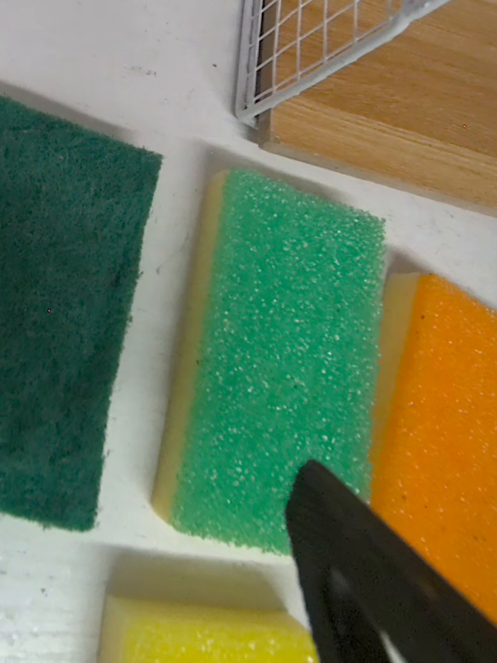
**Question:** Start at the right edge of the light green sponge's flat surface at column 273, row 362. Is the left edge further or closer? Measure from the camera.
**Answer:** closer

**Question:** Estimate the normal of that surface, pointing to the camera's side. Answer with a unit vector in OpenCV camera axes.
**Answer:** (0.58, 0.02, -0.81)

